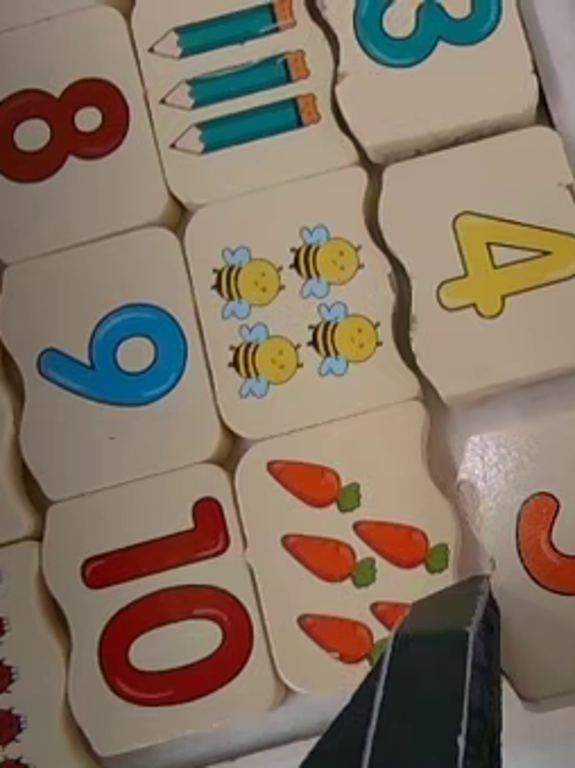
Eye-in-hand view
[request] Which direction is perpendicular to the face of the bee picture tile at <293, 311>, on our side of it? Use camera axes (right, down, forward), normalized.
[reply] [-0.27, -0.25, -0.93]
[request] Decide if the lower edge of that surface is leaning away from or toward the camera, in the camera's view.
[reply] toward
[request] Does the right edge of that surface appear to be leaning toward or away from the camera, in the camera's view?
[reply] toward
